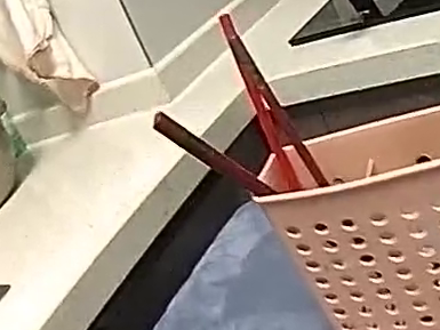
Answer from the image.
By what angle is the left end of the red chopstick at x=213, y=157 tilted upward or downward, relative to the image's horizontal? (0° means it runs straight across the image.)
33 degrees up

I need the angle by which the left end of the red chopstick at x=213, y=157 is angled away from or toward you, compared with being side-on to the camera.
22 degrees toward

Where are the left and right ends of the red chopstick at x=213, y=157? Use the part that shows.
x=153, y=118 and x=273, y=196

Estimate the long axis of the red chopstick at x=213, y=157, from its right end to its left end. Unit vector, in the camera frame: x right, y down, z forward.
x=-0.78, y=-0.50, z=-0.39

